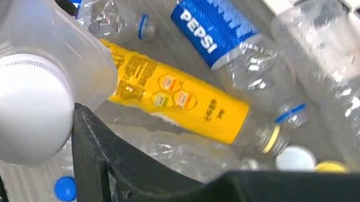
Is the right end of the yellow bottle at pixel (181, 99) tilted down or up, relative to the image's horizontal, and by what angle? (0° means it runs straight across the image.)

down by 26 deg

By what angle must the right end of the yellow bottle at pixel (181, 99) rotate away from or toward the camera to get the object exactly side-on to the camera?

turn it toward the camera by 5 deg

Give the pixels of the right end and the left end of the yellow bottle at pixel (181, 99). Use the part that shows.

(284, 149) and (94, 57)

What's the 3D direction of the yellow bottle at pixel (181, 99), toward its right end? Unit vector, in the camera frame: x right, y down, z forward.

[0.89, 0.45, 0.08]

